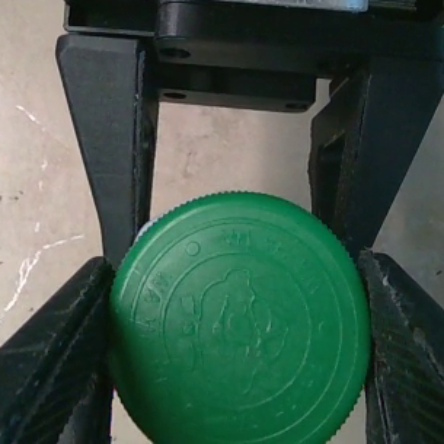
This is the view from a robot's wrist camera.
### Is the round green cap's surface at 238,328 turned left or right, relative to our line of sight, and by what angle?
0°

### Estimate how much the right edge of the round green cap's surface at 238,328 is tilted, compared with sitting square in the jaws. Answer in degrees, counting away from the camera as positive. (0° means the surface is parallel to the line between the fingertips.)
1

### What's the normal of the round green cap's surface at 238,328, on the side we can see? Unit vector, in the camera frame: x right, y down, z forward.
[-0.03, -0.06, -1.00]

